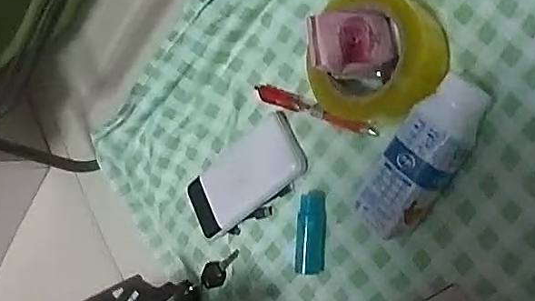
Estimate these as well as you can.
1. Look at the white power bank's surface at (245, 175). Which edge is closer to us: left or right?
the right edge
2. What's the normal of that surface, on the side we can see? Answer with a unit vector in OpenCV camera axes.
(-0.59, -0.08, -0.80)
